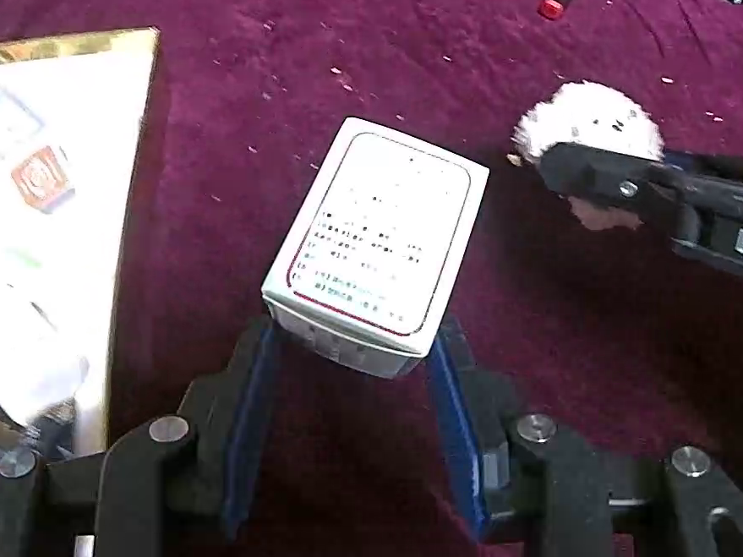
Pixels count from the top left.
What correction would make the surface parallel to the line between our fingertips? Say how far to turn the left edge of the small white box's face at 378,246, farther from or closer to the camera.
Turn it farther from the camera by 4 degrees.
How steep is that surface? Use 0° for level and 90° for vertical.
11 degrees.
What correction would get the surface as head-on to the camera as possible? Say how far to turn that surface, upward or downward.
Turn it downward by 22 degrees.
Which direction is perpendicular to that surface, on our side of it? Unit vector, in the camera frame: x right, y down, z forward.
(0.11, -0.31, -0.94)
